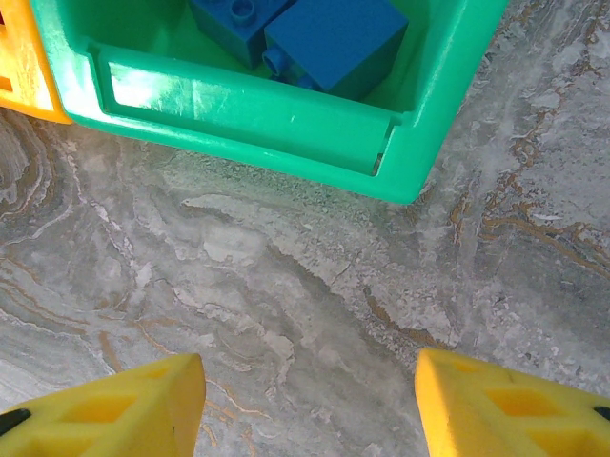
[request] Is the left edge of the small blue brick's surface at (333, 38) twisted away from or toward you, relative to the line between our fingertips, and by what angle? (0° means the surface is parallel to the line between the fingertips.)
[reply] 1 deg away.
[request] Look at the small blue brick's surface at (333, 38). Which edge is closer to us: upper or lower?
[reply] Lower.
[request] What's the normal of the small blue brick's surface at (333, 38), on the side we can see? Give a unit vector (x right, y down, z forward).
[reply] [-0.03, -0.14, -0.99]
